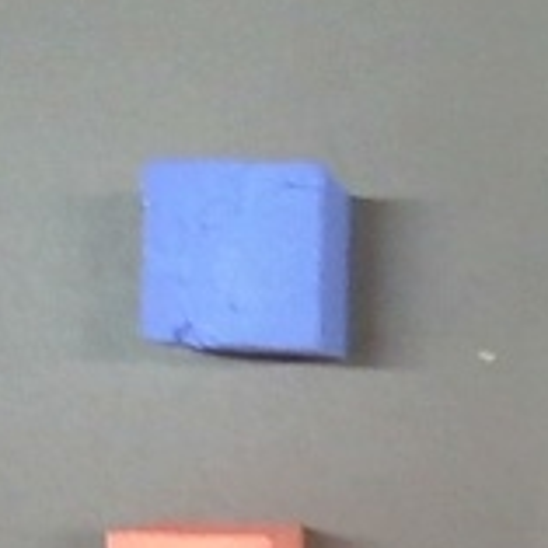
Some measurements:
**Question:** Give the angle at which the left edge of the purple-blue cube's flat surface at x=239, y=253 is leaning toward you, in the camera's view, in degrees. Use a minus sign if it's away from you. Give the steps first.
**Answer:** Normal (right, down, forward): (-0.17, -0.03, -0.98)
Result: -11

